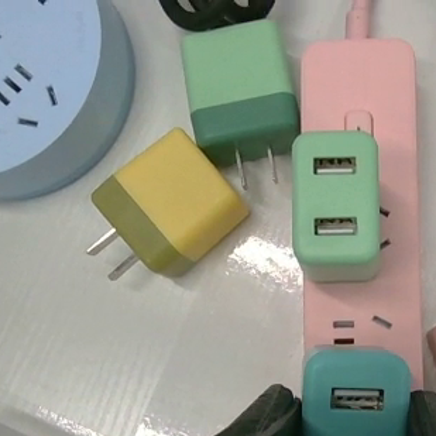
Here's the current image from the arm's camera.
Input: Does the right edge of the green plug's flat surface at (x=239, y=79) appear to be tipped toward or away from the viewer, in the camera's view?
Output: Toward
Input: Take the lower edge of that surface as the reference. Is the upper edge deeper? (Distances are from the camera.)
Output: Yep
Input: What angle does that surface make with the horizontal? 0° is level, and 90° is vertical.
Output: 2°
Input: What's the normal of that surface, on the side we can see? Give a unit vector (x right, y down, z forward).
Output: x=-0.26, y=-0.26, z=-0.93
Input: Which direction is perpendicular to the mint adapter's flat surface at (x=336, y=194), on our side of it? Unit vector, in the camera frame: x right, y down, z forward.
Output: x=-0.24, y=-0.24, z=-0.94
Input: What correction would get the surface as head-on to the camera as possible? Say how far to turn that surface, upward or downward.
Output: Turn it down by 17°
